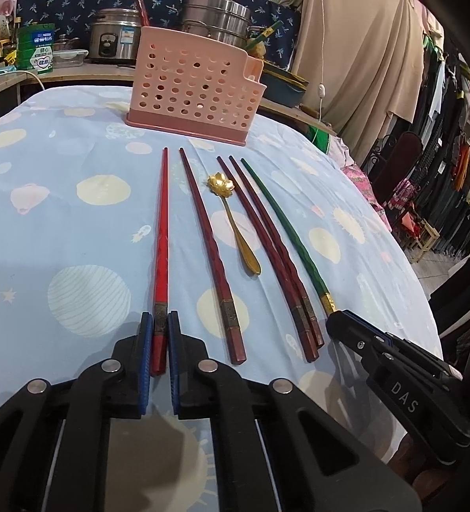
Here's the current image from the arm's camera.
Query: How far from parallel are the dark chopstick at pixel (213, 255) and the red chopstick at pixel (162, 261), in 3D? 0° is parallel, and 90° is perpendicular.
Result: 7°
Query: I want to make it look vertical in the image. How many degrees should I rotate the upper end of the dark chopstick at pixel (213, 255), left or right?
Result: turn it 15° right
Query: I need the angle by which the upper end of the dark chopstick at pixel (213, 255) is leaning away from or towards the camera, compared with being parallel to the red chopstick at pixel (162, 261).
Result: 4° towards
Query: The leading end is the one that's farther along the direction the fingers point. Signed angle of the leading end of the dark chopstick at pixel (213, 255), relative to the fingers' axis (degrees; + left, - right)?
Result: 5
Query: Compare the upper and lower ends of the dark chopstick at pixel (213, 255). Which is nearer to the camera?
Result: lower
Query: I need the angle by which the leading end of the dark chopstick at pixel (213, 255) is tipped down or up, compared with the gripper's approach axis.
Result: 36° up
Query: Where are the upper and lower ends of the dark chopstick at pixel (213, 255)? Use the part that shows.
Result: (180, 148) and (239, 364)
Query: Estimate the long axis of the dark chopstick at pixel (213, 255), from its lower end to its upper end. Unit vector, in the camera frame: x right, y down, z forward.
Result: (-0.27, -0.78, 0.57)
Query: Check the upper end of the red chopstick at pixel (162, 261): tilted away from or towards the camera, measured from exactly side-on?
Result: away
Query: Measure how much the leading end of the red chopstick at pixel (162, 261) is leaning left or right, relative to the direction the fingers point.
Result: 2° right
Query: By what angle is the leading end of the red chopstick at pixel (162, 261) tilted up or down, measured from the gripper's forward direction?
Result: 34° up
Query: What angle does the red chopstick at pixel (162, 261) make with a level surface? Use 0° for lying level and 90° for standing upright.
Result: 2°
